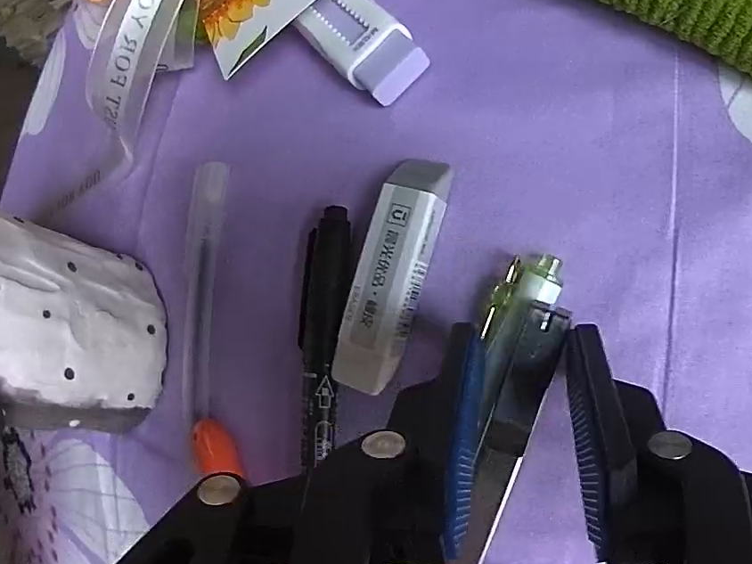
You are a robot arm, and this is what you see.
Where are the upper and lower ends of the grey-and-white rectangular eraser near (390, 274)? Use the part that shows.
(429, 158) and (354, 390)
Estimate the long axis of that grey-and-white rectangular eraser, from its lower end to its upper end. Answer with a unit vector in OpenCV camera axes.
x=0.31, y=-0.95, z=-0.01
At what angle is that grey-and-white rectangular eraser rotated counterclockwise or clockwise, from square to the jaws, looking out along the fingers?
19° clockwise.
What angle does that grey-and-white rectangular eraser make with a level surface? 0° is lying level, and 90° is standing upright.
1°.
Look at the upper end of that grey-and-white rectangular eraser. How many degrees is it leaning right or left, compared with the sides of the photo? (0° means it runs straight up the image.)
18° right.
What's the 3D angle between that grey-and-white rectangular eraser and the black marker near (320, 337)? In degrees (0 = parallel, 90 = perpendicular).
16°.
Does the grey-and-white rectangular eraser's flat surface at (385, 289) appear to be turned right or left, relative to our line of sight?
Left.
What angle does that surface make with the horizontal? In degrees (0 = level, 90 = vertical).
2°.
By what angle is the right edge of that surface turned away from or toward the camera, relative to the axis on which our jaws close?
14° toward the camera.
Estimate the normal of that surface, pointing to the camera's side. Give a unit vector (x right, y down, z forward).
x=-0.47, y=-0.13, z=-0.87
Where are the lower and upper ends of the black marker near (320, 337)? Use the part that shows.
(317, 470) and (331, 204)
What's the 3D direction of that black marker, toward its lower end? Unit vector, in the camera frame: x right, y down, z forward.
x=-0.07, y=0.99, z=-0.13
